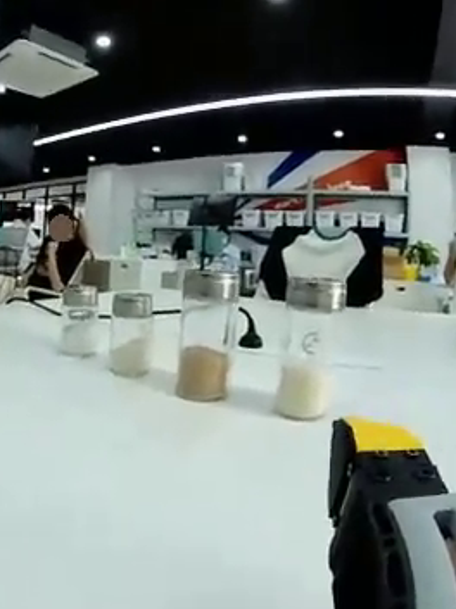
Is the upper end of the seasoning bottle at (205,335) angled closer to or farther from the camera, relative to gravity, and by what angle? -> 2° farther.
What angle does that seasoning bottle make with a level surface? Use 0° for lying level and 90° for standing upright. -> 87°.
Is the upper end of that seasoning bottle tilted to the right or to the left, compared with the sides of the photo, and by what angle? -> 8° right.
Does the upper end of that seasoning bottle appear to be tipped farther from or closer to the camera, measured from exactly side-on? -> Closer.
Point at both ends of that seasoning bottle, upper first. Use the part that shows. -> (213,270) and (196,400)
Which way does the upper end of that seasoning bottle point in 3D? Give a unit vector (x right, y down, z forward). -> x=0.12, y=-0.99, z=-0.11
